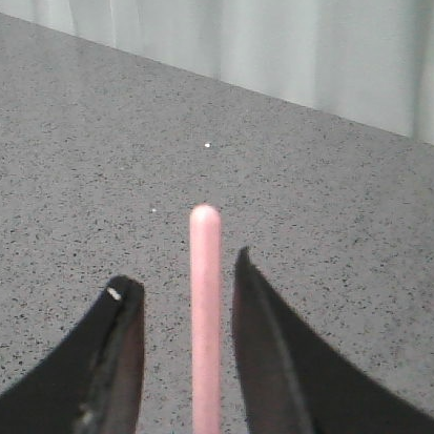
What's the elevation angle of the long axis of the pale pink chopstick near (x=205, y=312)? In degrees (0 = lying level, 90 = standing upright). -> 60 deg.
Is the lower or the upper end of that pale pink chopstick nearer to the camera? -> The upper end.
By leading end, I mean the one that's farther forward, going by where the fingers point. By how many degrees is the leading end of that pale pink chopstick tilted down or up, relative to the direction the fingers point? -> 74 deg up.
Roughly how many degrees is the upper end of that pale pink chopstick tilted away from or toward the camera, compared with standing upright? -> 30 deg away from the camera.
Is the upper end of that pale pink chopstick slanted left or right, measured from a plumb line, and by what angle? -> 2 deg left.
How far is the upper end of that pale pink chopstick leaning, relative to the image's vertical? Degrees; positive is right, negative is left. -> 0
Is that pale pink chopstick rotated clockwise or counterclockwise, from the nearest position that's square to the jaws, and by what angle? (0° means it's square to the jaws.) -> 1 deg clockwise.
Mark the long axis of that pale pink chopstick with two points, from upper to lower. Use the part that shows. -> (x=205, y=205) and (x=206, y=433)
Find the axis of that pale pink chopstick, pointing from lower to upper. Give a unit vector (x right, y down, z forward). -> (0.00, -0.99, -0.17)
